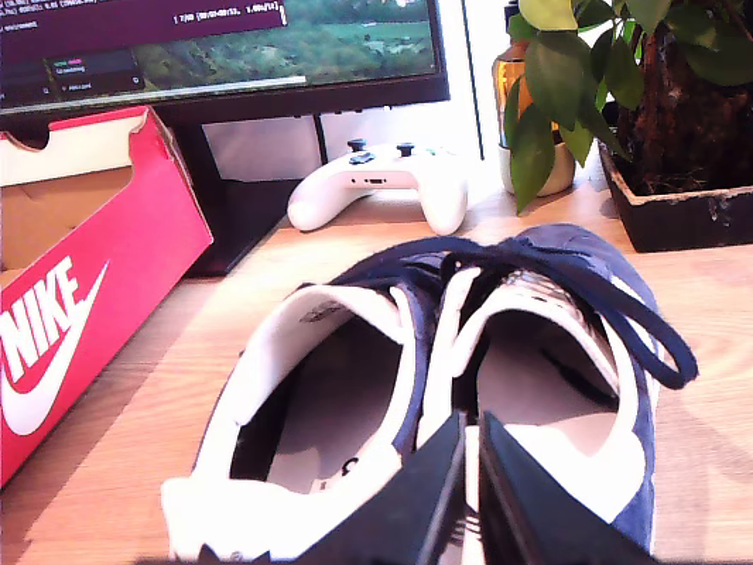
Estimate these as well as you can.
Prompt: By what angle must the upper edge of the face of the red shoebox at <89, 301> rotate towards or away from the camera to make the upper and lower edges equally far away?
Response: turn it towards the camera by 8°

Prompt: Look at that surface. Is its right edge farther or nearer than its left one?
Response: farther

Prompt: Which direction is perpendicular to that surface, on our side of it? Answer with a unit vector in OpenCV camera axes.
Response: [0.97, -0.09, -0.24]

